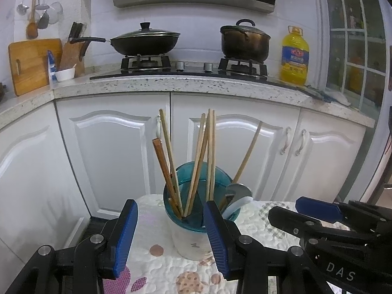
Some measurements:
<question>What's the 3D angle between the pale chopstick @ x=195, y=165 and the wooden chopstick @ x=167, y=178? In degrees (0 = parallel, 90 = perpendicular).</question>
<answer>30°.</answer>
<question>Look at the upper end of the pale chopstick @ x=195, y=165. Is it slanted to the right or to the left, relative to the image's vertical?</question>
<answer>To the right.</answer>
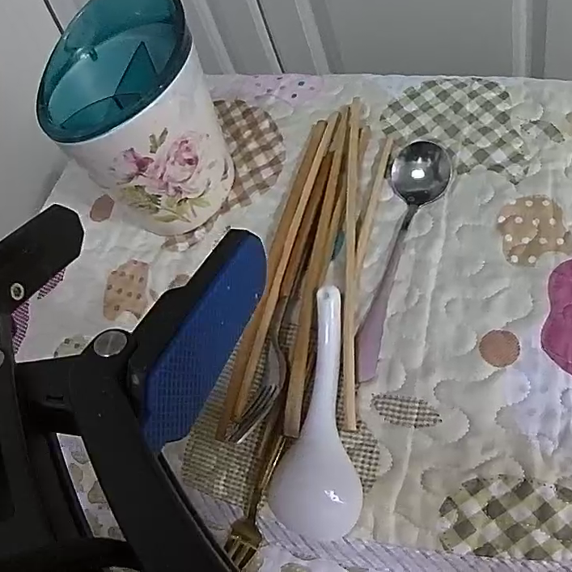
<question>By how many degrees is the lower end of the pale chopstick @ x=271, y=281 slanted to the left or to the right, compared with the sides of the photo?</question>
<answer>17° to the left.</answer>
